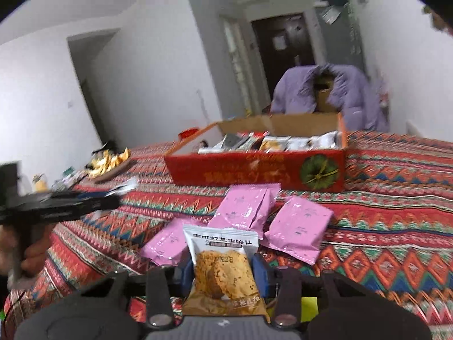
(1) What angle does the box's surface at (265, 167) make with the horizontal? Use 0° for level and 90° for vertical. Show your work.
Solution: Normal (right, down, forward): (-0.41, 0.50, -0.76)
Up: (-0.24, -0.88, -0.41)
Result: 88 degrees
